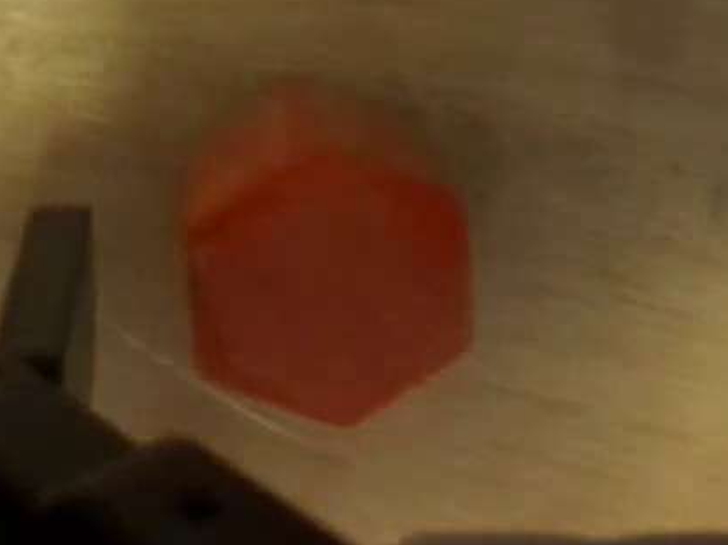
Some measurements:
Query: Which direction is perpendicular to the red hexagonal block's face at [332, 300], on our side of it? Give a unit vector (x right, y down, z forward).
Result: (0.14, 0.44, -0.89)
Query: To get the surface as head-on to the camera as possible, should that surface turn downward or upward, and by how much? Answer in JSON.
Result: {"turn": "up", "degrees": 27}
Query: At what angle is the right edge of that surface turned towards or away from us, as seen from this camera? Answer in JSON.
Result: {"direction": "away", "degrees": 7}
